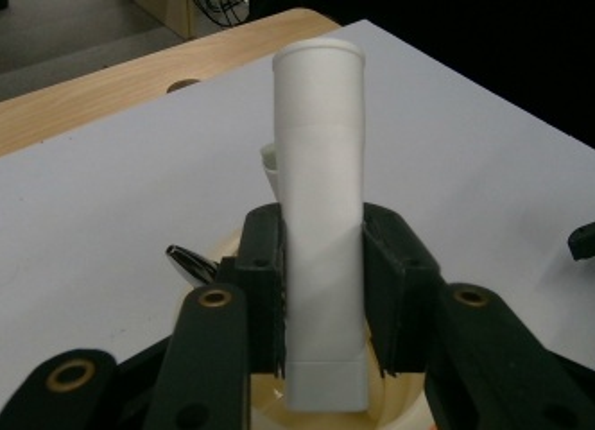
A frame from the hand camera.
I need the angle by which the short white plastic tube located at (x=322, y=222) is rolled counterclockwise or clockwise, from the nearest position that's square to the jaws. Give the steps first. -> Ends: upper (x=313, y=39); lower (x=330, y=410)
Axis, lower to upper (right, down, forward): (-0.04, -0.99, 0.11)
Fingers: (-0.04, -0.32, 0.95)
Result: 3 deg counterclockwise
